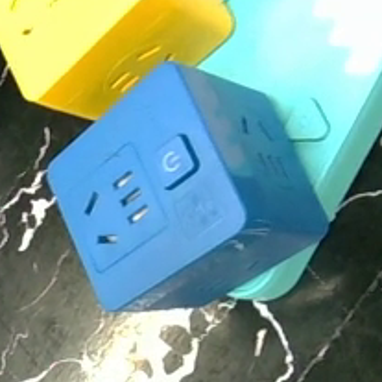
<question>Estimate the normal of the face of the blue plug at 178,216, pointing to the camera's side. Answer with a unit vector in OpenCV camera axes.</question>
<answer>(-0.52, -0.09, -0.85)</answer>
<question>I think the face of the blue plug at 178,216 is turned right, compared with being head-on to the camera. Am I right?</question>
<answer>no</answer>
